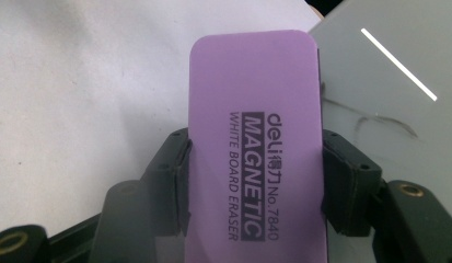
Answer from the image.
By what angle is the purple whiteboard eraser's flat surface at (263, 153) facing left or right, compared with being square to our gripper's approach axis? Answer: 8° left
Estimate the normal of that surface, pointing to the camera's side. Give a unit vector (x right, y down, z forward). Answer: x=-0.14, y=-0.13, z=-0.98
